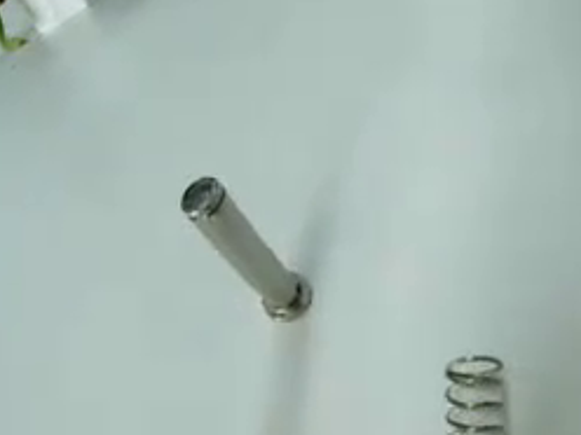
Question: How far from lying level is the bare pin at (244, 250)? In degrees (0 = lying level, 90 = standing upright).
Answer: 89°.

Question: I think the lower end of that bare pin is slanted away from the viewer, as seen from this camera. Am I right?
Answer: Yes.

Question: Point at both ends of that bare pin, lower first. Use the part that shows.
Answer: (302, 313) and (189, 185)

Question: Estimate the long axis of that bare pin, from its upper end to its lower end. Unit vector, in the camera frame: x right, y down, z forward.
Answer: [0.37, 0.55, 0.75]

